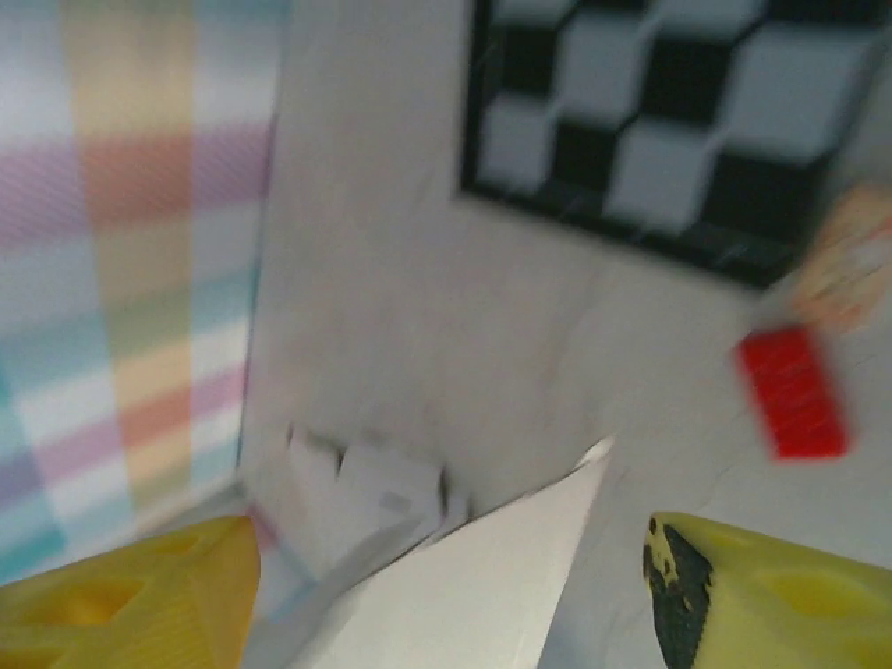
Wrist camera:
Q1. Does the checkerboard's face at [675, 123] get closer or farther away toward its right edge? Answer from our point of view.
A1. closer

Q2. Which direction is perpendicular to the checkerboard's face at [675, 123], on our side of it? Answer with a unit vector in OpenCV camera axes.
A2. [-0.66, 0.34, -0.66]

